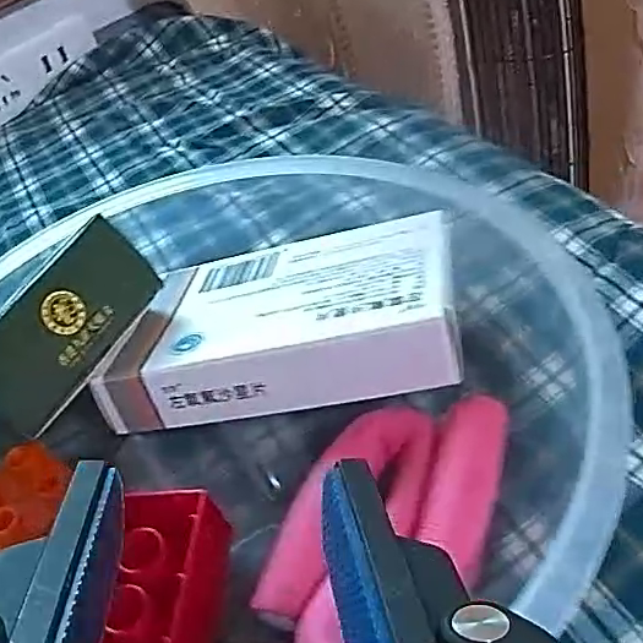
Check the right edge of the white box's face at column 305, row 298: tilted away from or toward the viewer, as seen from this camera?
Toward.
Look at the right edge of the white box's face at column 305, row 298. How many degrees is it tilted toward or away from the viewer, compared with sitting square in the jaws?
21 degrees toward.
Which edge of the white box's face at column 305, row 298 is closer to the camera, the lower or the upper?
Lower.
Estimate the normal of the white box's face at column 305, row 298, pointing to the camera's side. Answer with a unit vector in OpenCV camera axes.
(-0.29, -0.83, -0.48)
